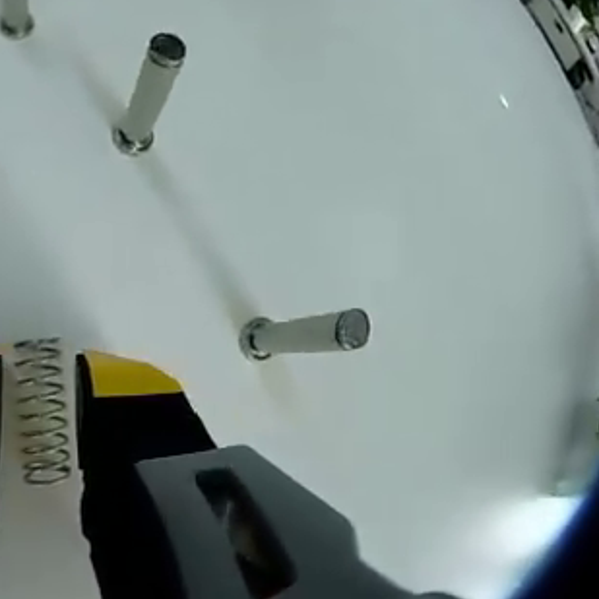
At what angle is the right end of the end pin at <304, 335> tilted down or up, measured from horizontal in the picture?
up by 7 degrees
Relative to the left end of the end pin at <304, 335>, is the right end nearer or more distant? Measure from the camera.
nearer
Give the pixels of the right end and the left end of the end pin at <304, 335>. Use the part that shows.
<369, 325> and <239, 342>
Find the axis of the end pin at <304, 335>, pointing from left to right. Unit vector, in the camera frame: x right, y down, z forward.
[0.55, -0.12, -0.83]
